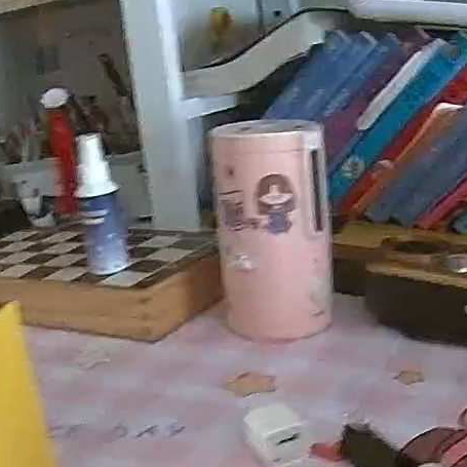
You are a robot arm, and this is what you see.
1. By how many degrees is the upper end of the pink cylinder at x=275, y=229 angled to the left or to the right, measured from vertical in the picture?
5 degrees to the left.
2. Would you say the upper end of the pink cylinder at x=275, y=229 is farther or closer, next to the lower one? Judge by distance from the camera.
Closer.
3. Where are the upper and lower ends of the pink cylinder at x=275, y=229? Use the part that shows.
x=265, y=121 and x=284, y=339
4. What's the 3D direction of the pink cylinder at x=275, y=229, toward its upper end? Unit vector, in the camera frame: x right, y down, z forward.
(-0.10, -0.96, -0.25)
